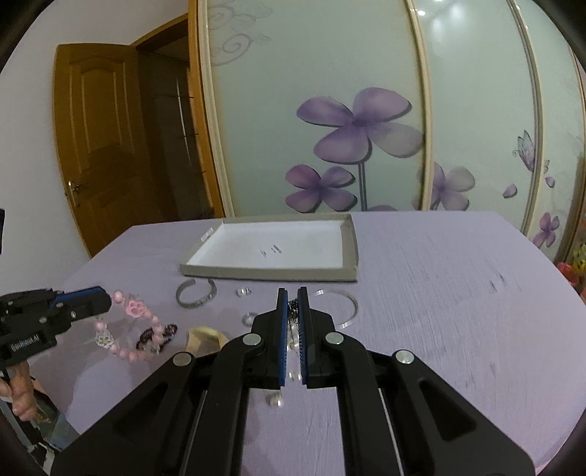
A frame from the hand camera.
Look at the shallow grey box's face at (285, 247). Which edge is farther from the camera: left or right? left
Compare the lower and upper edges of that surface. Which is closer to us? lower
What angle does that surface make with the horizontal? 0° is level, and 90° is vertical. 1 deg
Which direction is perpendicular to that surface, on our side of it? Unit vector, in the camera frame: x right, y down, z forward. x=-0.10, y=-0.86, z=-0.50
